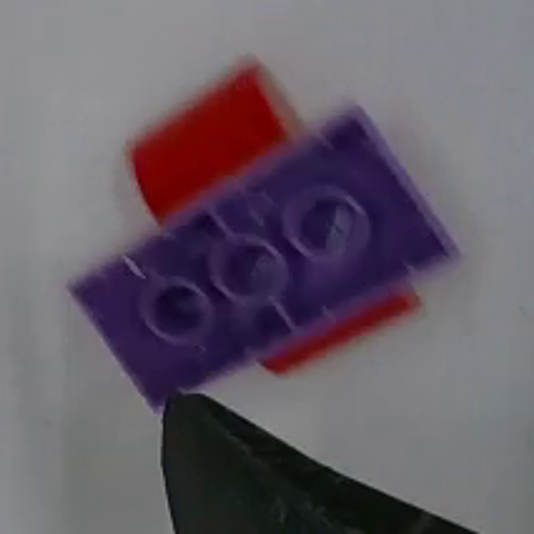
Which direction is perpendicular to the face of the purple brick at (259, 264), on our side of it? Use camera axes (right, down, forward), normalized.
(-0.13, 0.29, -0.95)
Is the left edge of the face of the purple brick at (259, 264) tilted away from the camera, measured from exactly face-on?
Yes.
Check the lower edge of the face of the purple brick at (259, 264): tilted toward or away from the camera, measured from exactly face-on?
Away.
